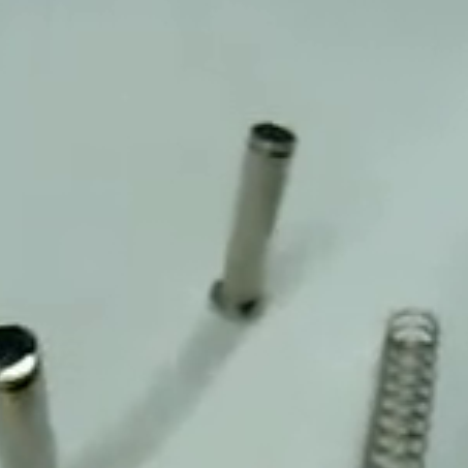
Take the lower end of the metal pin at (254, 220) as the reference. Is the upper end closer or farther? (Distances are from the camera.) Closer.
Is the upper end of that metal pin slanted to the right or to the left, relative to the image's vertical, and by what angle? 12° right.
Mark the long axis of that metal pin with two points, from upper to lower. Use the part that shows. (274, 125) and (234, 316)
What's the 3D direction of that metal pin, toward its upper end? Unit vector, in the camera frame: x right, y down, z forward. [0.14, -0.75, -0.64]
